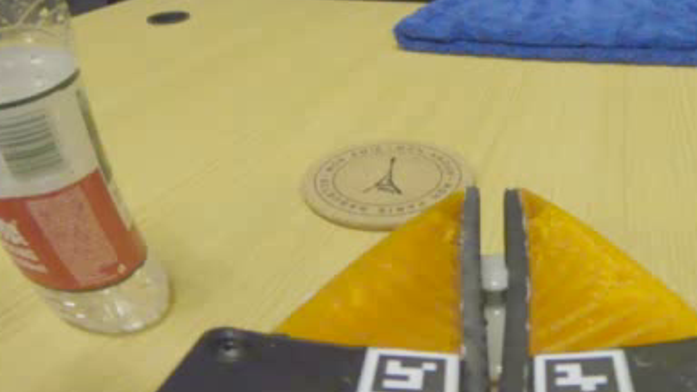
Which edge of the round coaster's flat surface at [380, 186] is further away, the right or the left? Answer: Left.
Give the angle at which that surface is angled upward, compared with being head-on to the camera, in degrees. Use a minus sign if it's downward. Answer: 56
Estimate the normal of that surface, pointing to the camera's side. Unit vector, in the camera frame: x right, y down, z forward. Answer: [-0.19, -0.81, -0.56]
